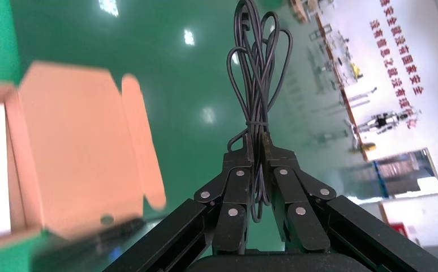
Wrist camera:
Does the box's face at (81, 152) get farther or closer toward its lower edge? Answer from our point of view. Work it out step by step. Normal (right, down, forward): [0.70, -0.24, -0.67]
Result: Closer.
